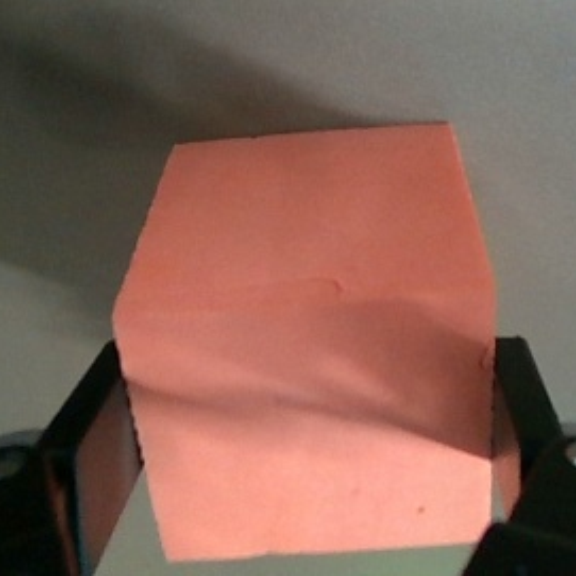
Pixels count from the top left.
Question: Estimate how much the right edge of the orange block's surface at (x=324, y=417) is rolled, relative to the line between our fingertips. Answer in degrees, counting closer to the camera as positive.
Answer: -2

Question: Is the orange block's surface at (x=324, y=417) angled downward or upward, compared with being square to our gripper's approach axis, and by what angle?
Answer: 14 degrees down

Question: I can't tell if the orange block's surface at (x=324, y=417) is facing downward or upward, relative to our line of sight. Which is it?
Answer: Down

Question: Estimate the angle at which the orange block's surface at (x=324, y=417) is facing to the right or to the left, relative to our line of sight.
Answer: 0 degrees

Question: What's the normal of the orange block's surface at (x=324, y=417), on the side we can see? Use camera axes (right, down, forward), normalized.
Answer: (-0.04, 0.59, -0.81)

